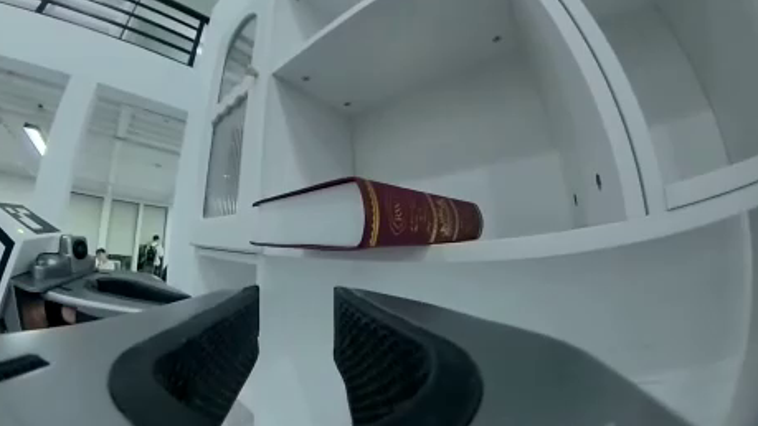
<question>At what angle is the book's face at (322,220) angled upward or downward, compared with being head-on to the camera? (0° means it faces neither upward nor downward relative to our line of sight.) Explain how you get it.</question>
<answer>Normal (right, down, forward): x=-0.61, y=-0.05, z=-0.79
Result: Upward by 4 degrees</answer>
